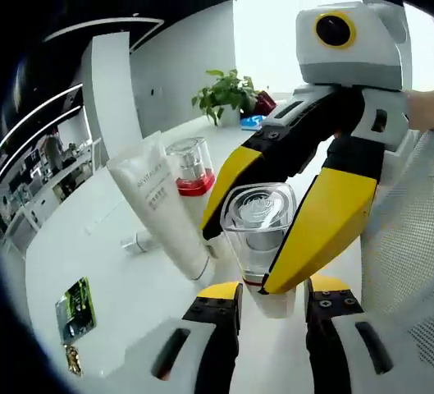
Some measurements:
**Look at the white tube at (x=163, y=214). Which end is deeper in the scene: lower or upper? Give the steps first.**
Ends: upper (x=132, y=143); lower (x=205, y=278)
Axis, lower to upper (right, down, forward): x=-0.27, y=-0.82, z=-0.51
Result: The lower end.

